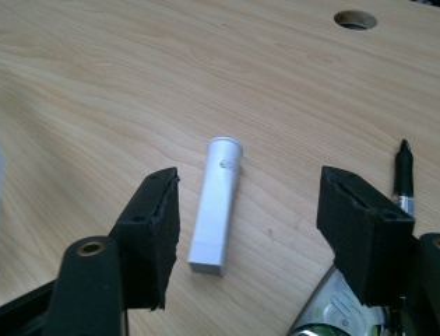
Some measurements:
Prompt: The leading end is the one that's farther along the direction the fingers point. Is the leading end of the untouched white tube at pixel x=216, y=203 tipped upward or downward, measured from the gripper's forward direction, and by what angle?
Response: Up by 37°.

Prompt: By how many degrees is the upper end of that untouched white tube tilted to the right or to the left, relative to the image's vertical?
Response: Right by 10°.

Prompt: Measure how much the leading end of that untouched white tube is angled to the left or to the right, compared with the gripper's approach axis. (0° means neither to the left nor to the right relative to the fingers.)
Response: Right by 10°.

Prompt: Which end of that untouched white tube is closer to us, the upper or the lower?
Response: Lower.

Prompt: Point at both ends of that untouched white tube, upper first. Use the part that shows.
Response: x=227, y=137 and x=204, y=273

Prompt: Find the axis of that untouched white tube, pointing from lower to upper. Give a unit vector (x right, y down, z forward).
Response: (0.14, -0.81, 0.57)

